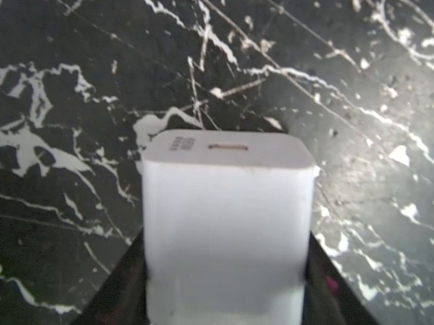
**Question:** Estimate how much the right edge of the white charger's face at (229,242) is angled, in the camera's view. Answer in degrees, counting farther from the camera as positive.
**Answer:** 0

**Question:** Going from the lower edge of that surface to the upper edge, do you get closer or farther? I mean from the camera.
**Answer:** Closer.

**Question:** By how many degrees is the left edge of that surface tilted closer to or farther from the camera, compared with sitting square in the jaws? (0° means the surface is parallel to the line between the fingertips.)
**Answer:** 1 deg farther.

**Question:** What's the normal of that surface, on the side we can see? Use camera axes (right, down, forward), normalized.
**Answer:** [-0.04, 0.36, -0.93]

